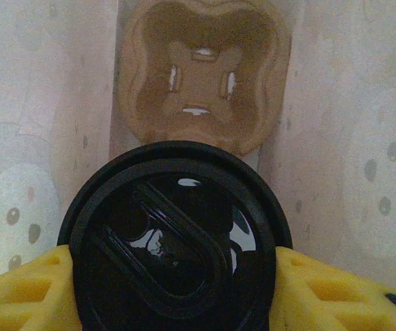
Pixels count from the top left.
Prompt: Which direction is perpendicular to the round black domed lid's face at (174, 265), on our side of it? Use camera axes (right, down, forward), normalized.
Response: (0.00, -0.17, -0.99)

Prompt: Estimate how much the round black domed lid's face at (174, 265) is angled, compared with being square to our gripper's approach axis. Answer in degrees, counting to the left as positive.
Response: 5

